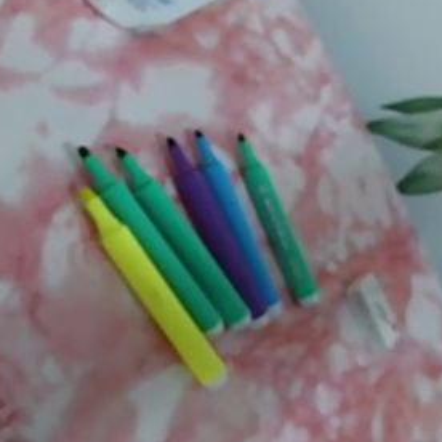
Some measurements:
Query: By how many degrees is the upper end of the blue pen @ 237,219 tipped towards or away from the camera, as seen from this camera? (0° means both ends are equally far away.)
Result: Away from the camera by 5 deg
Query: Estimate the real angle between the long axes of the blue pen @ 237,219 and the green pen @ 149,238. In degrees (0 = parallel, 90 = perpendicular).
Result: 19 deg
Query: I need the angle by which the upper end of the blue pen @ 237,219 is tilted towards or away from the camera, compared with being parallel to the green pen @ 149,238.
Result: Away from the camera by 16 deg
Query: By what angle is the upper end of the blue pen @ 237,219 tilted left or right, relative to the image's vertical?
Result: Left by 25 deg
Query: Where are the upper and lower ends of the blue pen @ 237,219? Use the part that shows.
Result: 196,132 and 278,308
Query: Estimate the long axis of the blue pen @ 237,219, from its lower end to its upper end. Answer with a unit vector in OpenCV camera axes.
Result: [-0.42, -0.90, 0.09]
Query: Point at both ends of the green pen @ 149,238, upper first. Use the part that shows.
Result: 80,147 and 219,330
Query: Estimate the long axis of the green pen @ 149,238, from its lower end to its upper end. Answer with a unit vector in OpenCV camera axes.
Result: [-0.58, -0.79, -0.19]
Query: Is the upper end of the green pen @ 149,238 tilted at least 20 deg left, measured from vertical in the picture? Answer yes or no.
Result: Yes
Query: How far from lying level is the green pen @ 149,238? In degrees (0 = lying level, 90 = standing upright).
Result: 3 deg
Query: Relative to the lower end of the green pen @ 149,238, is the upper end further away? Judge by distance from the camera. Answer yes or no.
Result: No
